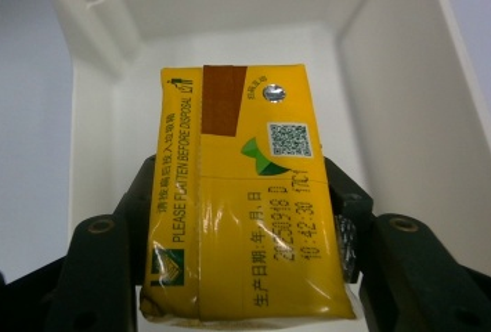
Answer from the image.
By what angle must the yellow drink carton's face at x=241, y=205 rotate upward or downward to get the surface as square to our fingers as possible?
turn it 41 degrees down
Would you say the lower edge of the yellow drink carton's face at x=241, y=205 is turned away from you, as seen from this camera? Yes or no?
no
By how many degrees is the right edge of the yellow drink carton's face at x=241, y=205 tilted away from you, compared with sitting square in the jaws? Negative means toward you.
-2
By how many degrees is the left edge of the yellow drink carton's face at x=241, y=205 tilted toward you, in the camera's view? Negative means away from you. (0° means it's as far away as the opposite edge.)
3
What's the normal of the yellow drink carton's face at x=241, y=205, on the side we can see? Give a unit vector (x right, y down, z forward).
x=0.06, y=-0.39, z=-0.92
